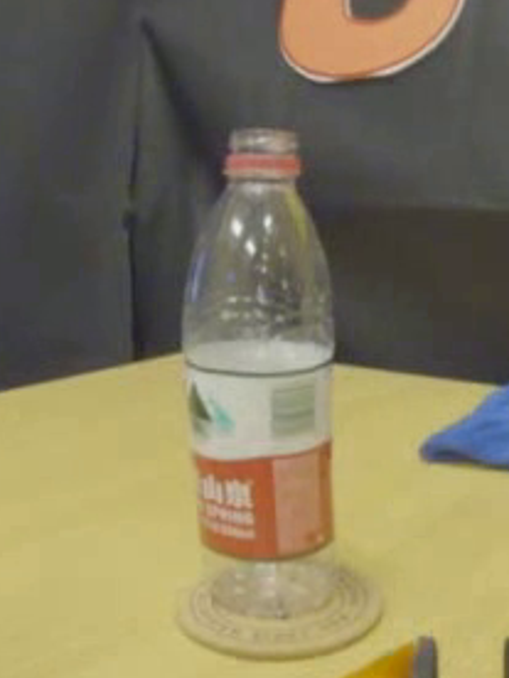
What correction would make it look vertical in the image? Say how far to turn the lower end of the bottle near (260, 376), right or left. Turn it left by 1°
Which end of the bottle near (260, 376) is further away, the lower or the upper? The lower end
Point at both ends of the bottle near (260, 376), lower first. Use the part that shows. (275, 621) and (264, 130)
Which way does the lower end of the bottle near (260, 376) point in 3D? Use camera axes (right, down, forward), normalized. (0.01, 0.99, 0.12)
